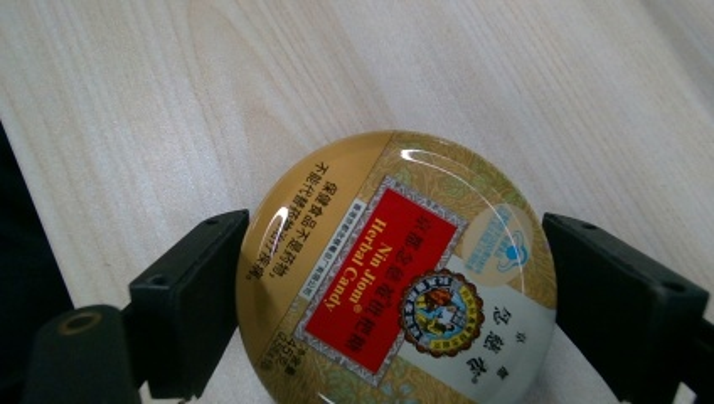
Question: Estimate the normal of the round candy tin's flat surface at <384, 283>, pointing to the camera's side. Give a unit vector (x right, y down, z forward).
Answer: x=-0.02, y=-0.14, z=-0.99

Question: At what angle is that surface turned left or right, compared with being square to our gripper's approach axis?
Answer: 2° left

